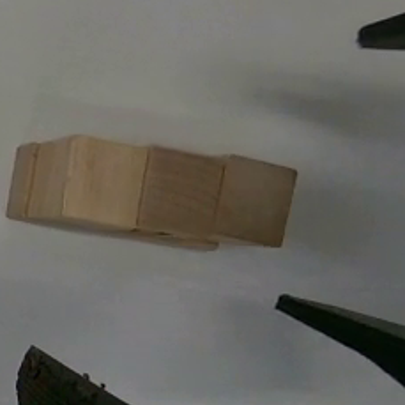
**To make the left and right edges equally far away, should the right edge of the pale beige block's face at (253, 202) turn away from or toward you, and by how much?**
Turn it 40 deg toward me

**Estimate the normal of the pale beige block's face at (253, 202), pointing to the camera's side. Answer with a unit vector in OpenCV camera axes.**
[0.60, 0.00, -0.80]

